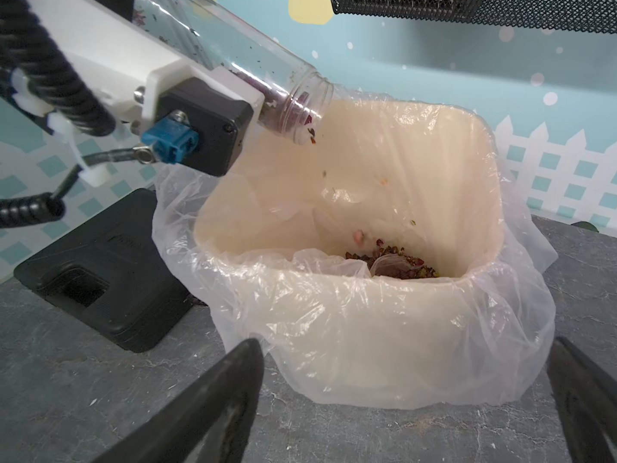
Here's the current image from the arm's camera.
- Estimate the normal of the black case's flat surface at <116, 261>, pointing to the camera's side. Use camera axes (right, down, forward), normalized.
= x=-0.22, y=-0.67, z=-0.71
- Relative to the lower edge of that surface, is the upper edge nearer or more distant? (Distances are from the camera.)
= More distant
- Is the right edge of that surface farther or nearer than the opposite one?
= Nearer
